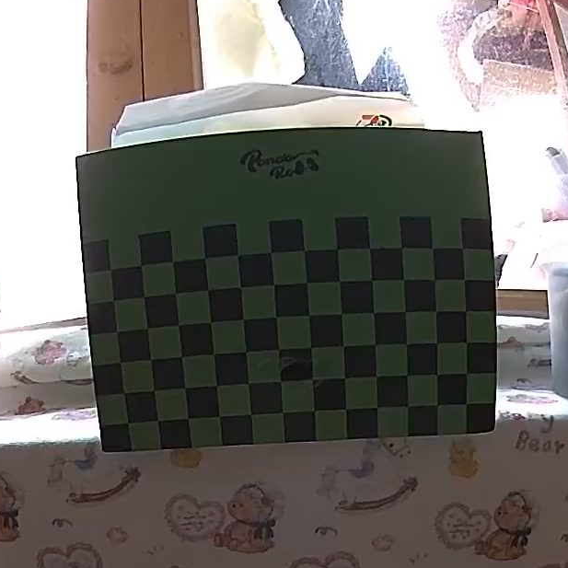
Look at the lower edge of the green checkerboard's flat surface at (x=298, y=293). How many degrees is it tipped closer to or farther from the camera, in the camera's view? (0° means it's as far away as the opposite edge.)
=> 0 degrees.
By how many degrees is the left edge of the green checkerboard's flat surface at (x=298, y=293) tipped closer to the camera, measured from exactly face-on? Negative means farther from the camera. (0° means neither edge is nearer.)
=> 2
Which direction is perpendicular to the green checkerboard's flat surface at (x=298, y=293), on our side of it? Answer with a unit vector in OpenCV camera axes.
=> (0.01, -0.01, -1.00)
